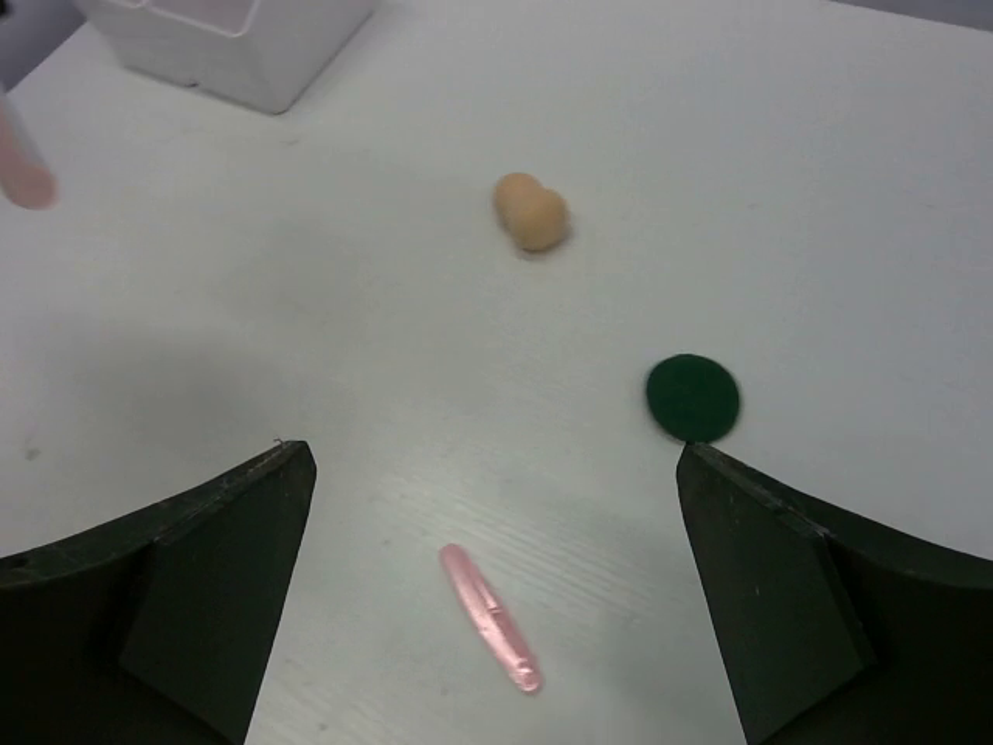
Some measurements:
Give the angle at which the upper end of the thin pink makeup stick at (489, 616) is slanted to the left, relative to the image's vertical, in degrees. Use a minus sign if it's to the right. 32
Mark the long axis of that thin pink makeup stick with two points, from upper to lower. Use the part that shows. (445, 546) and (537, 691)
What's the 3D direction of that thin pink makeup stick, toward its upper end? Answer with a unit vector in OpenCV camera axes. x=-0.56, y=-0.71, z=0.42
